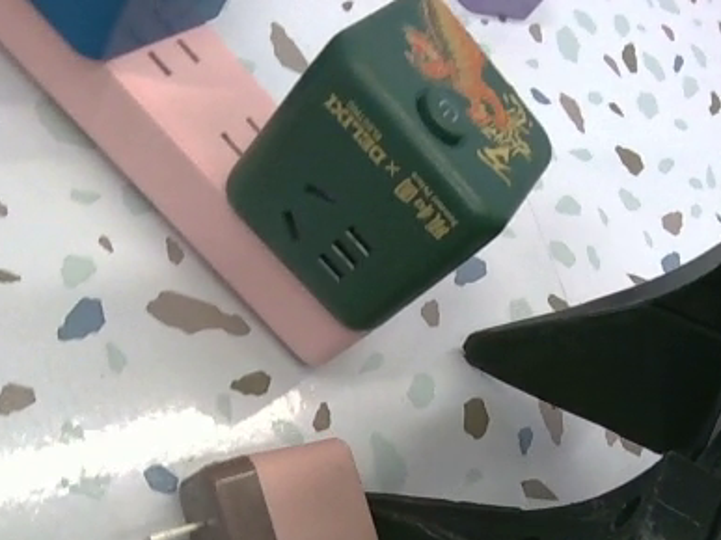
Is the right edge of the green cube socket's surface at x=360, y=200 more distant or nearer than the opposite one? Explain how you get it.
Normal (right, down, forward): (-0.42, 0.45, -0.79)
Result: Nearer.
